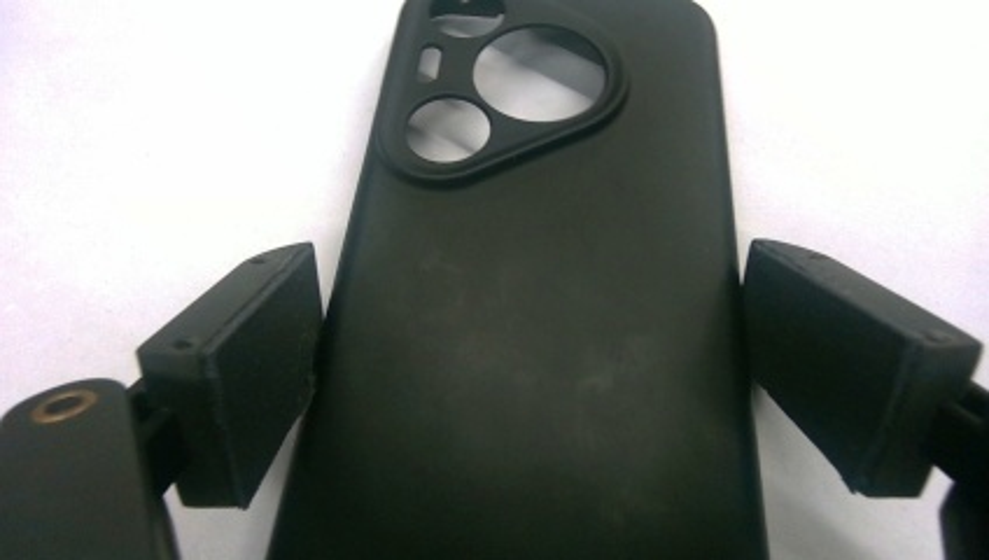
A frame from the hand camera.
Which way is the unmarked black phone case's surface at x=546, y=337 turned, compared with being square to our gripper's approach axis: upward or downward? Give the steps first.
Normal (right, down, forward): [-0.01, -0.38, -0.92]
Fingers: [-0.01, -0.31, 0.95]
Result: Up.
